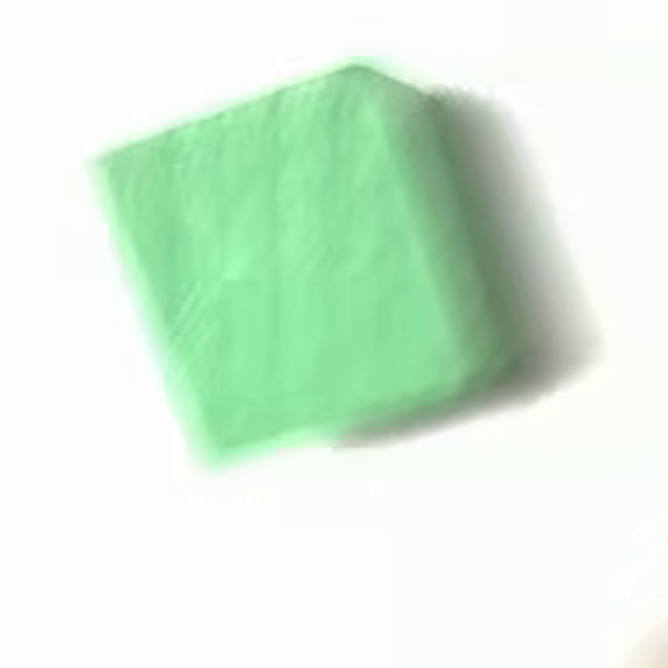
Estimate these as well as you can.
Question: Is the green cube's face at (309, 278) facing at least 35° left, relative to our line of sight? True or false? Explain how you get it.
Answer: Normal (right, down, forward): [-0.26, 0.06, -0.96]
Result: False.

